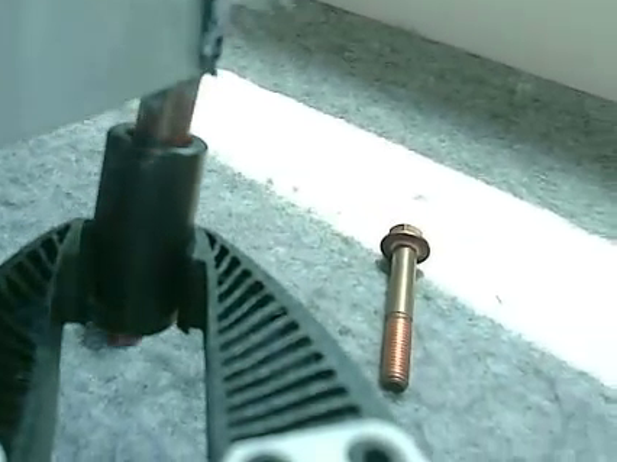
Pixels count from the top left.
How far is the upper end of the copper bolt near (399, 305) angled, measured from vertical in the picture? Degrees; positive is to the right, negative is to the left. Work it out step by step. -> Ends: upper (405, 224); lower (393, 390)
Result: 4
